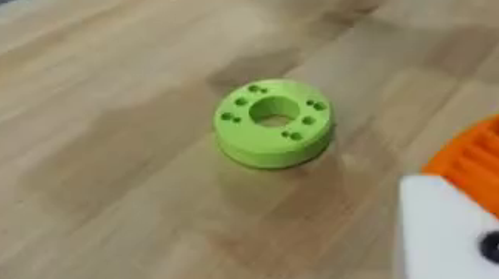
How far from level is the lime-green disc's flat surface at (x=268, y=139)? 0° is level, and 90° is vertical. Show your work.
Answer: Normal (right, down, forward): [-0.11, -0.74, -0.66]
Up: [-0.09, -0.76, -0.65]
Result: 2 deg.
